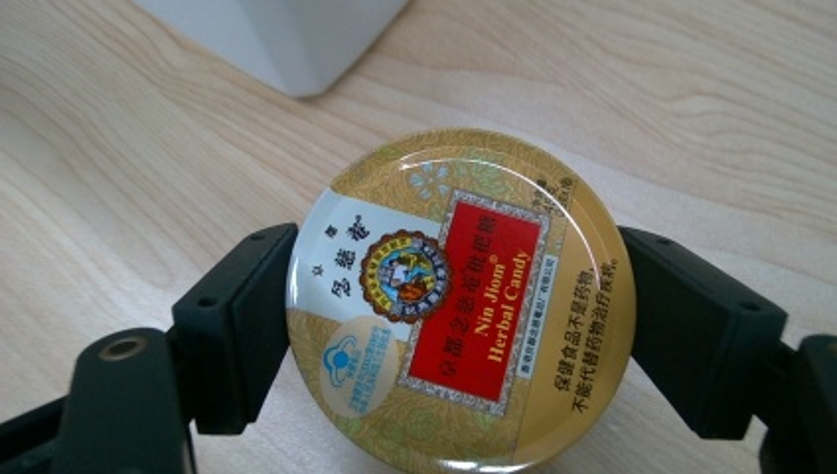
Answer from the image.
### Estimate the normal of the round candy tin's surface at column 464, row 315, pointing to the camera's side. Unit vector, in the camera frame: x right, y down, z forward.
x=-0.01, y=-0.13, z=-0.99

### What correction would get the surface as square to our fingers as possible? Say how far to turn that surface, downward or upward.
turn it 26° downward

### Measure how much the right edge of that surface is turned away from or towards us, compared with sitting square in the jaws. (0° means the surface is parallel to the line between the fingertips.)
1° towards us

